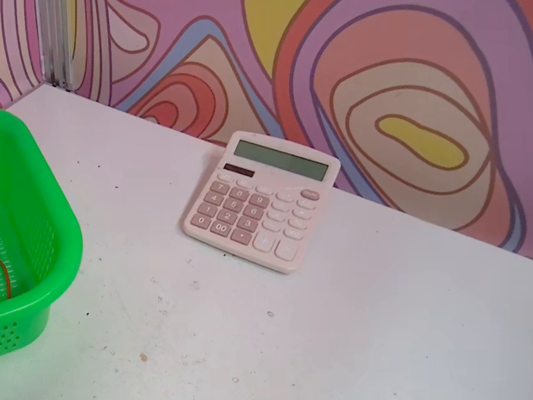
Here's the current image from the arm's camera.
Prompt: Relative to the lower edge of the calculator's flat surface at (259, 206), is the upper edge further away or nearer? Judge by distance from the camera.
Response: further away

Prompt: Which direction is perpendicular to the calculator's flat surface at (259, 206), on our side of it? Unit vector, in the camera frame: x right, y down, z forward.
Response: [0.21, -0.69, -0.70]

